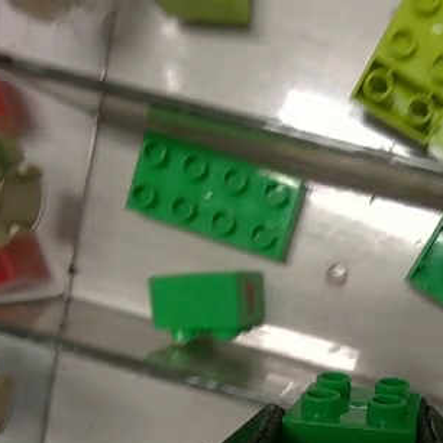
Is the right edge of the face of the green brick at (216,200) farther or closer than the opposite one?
closer

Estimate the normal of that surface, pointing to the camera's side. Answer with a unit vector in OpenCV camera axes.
[-0.34, -0.07, -0.94]

